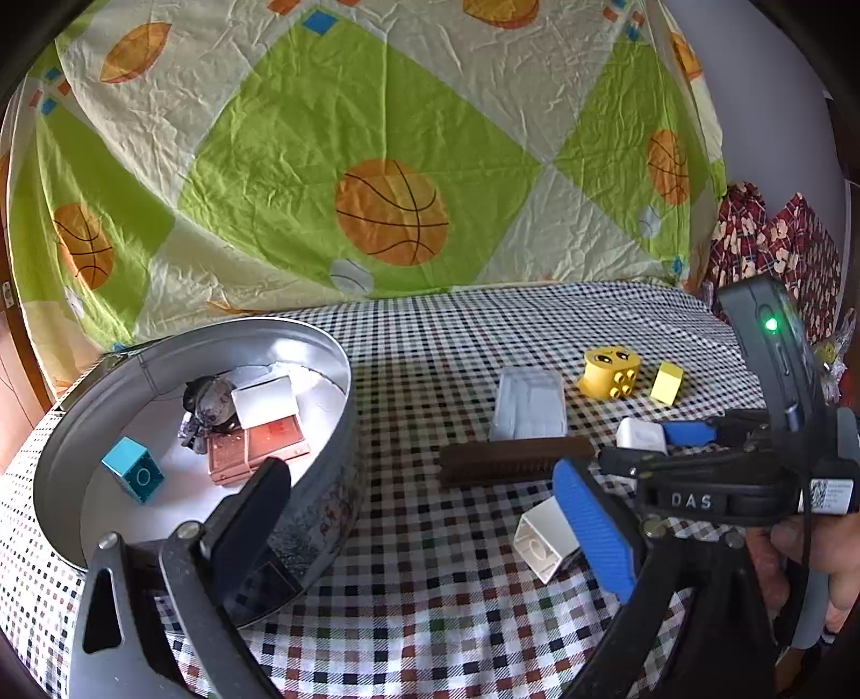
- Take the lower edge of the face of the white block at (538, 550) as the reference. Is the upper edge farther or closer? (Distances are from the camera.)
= Closer.
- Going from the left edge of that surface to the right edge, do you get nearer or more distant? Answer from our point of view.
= Nearer.
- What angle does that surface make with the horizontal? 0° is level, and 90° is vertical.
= 90°.
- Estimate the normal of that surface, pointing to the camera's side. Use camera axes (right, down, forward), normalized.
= x=-0.89, y=0.23, z=-0.40
